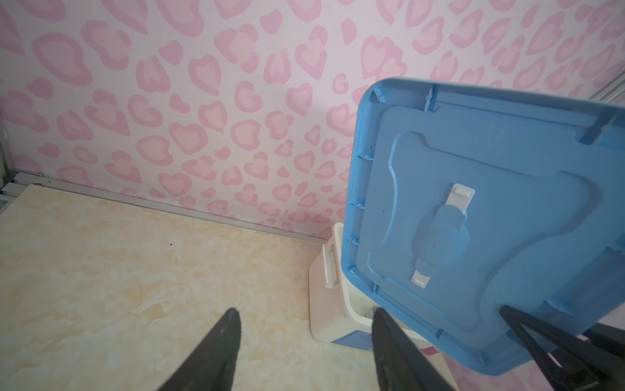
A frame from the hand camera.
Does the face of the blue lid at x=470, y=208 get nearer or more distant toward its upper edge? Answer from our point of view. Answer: Nearer.
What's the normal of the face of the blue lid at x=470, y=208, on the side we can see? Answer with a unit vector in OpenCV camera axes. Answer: [-0.61, 0.46, -0.65]
